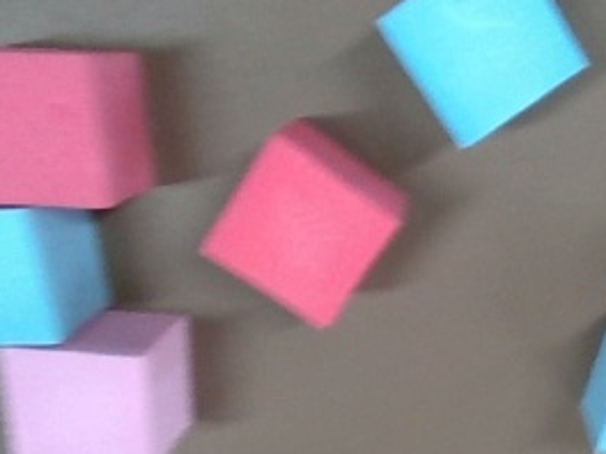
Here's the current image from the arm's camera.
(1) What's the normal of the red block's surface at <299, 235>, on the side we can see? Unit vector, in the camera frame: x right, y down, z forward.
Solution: (-0.16, 0.20, -0.97)
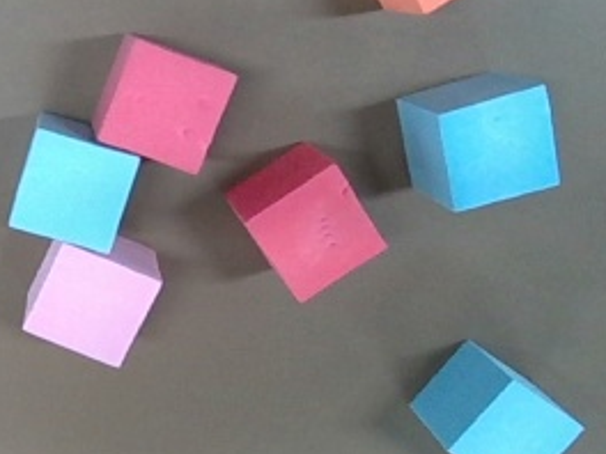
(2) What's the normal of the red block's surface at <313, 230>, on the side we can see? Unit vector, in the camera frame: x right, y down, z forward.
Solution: (0.28, 0.29, -0.92)
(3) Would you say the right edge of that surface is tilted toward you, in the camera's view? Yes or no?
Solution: No
